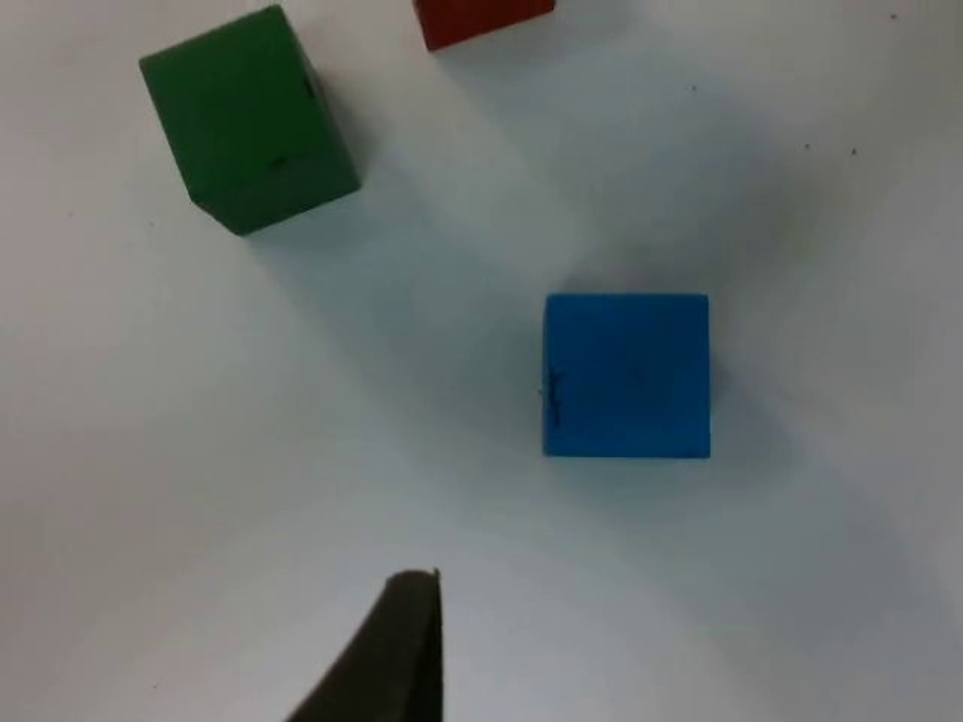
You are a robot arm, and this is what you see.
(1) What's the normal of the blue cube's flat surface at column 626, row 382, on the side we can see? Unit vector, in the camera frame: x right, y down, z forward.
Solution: x=-0.04, y=-0.12, z=-0.99
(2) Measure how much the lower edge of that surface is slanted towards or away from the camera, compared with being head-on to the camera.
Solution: towards by 5 deg
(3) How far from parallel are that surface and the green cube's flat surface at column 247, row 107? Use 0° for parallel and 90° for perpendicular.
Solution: 1 deg
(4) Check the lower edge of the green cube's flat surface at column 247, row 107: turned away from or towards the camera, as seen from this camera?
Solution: towards
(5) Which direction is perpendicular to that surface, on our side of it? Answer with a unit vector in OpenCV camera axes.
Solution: x=-0.06, y=-0.12, z=-0.99
